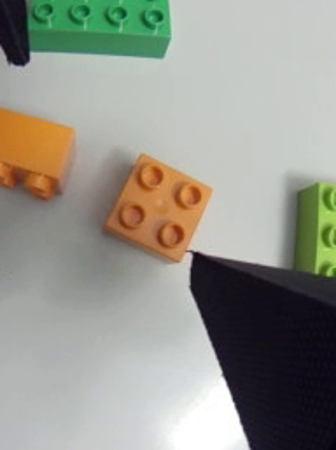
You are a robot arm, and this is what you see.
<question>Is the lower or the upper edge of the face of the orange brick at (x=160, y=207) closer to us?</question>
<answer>lower</answer>
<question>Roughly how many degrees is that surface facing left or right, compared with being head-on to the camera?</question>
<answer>12 deg right</answer>
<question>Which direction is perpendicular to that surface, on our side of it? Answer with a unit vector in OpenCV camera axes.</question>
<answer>x=0.23, y=-0.14, z=-0.96</answer>
